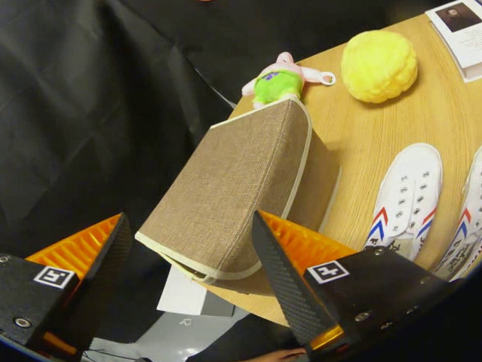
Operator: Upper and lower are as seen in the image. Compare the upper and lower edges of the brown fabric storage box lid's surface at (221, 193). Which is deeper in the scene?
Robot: Upper.
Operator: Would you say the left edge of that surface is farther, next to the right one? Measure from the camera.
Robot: Yes.
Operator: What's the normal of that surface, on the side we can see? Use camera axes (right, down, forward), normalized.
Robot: [-0.62, -0.52, -0.59]
